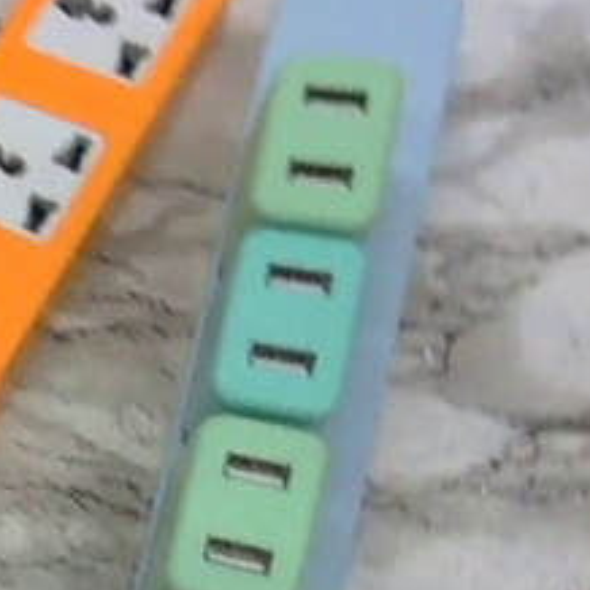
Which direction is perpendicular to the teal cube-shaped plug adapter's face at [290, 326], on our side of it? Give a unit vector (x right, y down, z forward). [0.19, -0.37, -0.91]
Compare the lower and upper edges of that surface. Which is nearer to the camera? lower
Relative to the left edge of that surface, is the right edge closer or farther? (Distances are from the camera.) farther
